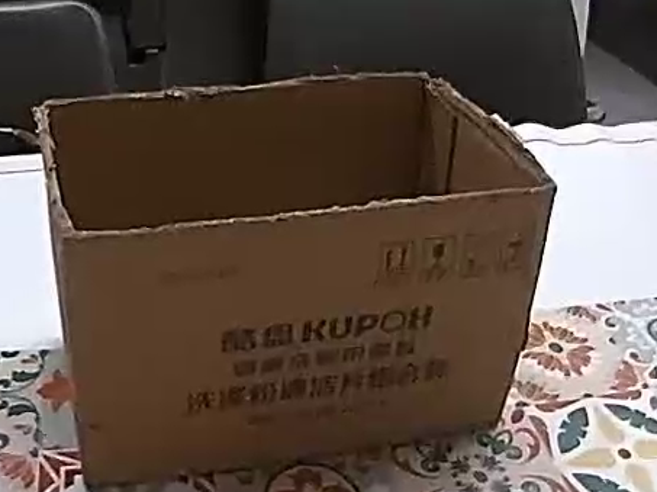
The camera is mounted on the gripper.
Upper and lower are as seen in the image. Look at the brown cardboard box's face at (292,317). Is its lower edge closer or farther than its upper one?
Farther.
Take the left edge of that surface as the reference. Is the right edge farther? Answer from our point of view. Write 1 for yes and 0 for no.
1
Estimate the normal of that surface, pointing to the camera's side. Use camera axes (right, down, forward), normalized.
x=0.30, y=0.52, z=-0.80
